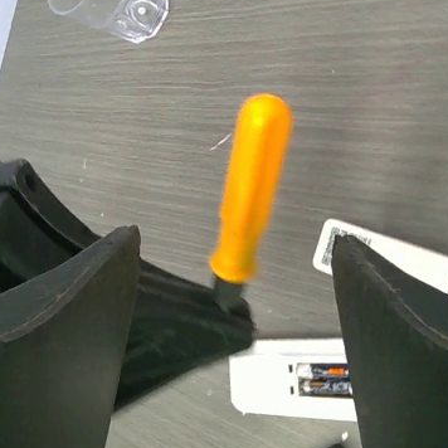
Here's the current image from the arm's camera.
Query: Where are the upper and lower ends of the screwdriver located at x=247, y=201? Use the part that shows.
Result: x=270, y=94 and x=223, y=309
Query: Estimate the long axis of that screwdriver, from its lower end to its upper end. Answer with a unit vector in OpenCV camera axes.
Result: x=0.16, y=-0.83, z=-0.53
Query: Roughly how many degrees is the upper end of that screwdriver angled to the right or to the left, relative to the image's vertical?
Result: 12 degrees to the right.
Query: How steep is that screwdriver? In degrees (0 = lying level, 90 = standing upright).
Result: 23 degrees.
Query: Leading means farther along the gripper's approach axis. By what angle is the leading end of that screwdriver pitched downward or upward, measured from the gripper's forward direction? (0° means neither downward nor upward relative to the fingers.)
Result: 67 degrees upward.
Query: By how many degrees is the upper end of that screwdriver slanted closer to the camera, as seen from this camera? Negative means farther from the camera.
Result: 30
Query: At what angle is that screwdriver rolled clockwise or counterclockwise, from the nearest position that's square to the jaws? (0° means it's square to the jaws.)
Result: 11 degrees clockwise.
